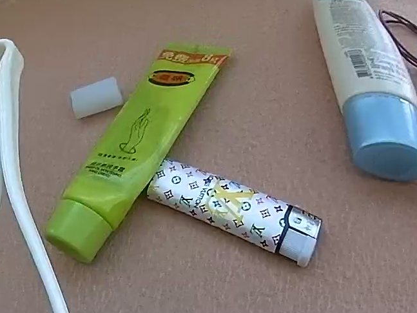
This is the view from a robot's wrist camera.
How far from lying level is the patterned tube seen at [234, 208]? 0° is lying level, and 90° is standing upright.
0 degrees.
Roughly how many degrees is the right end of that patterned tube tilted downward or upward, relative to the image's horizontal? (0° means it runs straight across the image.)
24 degrees down.
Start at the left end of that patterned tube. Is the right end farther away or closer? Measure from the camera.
Closer.
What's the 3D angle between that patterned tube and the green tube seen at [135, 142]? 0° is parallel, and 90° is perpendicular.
85 degrees.
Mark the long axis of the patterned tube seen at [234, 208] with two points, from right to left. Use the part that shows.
[315, 247] and [151, 174]
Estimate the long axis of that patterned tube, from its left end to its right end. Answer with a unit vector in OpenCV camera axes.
[0.87, 0.29, -0.39]
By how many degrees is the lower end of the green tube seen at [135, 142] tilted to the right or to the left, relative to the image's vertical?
34 degrees left.
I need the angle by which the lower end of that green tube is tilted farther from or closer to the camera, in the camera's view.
36 degrees closer.
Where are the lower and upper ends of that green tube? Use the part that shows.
[64, 251] and [207, 36]
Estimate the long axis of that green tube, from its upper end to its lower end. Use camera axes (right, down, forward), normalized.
[-0.40, 0.71, -0.58]
